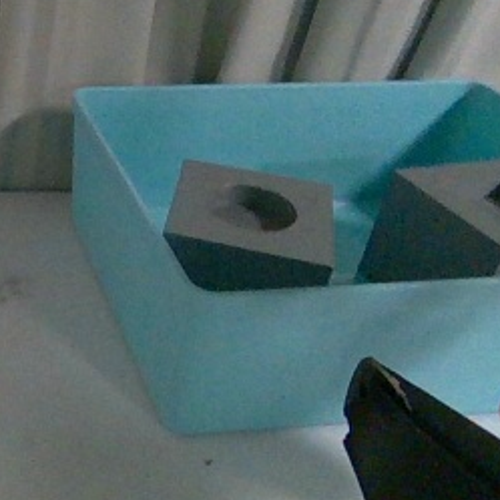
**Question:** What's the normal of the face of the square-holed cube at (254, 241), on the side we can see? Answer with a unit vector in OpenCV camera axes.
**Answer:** [0.18, -0.81, -0.55]

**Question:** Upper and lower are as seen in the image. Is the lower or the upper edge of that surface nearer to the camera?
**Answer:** Lower.

